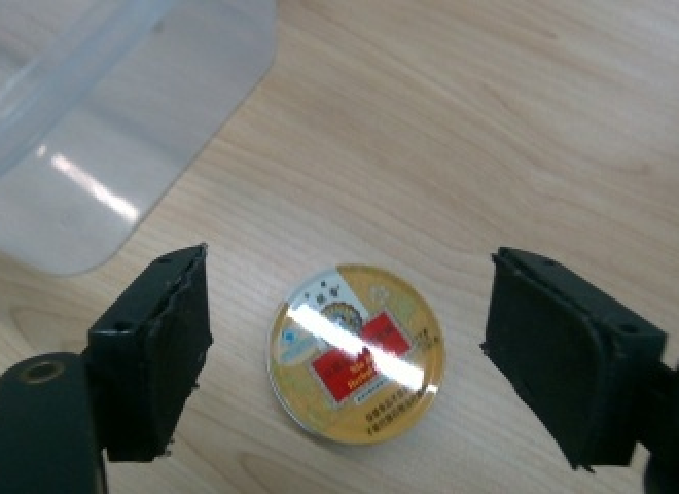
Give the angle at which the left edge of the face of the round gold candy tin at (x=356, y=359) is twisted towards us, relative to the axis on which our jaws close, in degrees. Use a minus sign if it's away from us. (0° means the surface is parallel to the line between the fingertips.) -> 1
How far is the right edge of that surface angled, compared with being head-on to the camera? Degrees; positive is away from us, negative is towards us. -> 7
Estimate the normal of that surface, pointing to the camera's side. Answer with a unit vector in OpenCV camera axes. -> [0.09, -0.36, -0.93]
